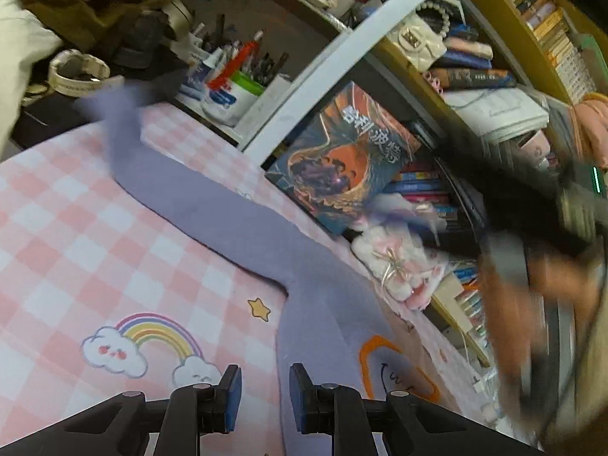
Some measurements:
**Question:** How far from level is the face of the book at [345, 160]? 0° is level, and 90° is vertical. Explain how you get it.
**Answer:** Normal (right, down, forward): (-0.01, 0.12, -0.99)
Up: (0.68, -0.65, -0.34)
Result: 75 degrees

